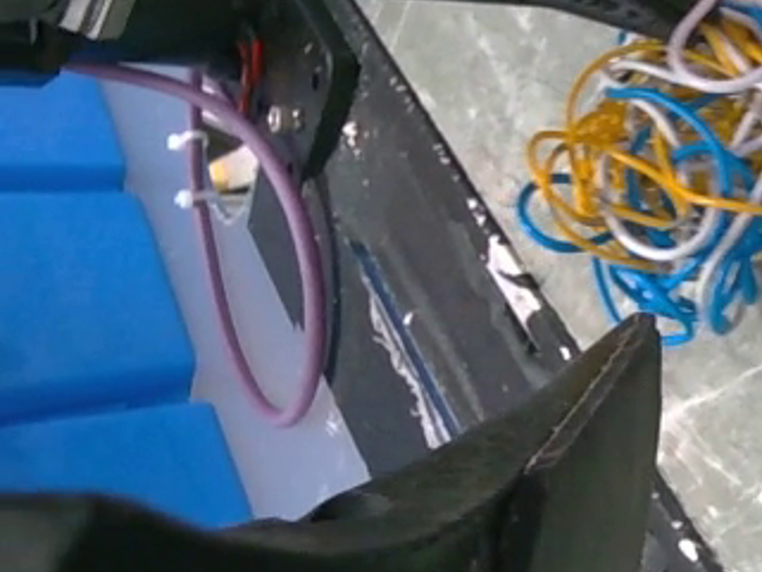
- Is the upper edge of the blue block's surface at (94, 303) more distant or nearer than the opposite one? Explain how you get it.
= Normal (right, down, forward): [0.22, -0.70, -0.68]
Result: More distant
